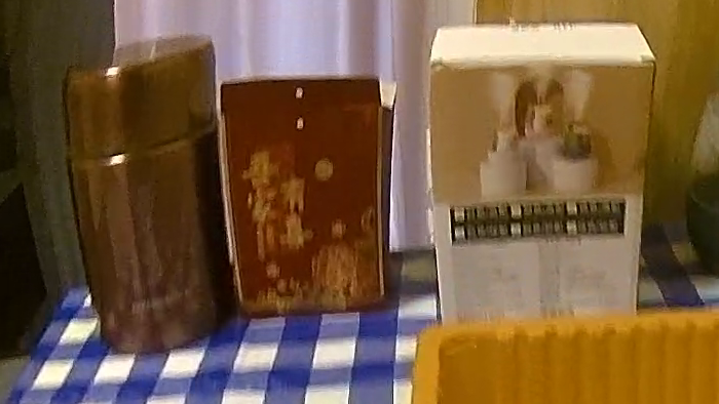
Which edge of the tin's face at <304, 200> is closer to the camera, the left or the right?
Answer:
The right edge.
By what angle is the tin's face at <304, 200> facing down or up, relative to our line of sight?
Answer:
Down by 21 degrees.
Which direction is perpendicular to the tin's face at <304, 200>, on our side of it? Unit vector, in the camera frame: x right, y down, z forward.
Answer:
(-0.07, 0.35, -0.93)
